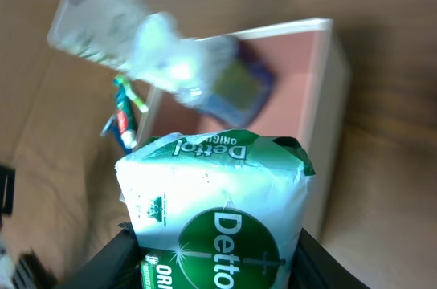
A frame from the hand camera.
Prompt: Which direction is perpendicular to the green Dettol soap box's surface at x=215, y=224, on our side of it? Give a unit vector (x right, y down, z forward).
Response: x=-0.15, y=0.22, z=-0.96

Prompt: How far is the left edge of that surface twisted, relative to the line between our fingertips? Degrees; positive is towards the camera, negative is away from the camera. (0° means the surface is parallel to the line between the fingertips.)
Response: -9

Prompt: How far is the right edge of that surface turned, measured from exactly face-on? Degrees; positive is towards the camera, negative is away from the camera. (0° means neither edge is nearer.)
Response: 11

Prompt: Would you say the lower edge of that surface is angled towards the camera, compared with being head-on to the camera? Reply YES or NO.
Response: NO

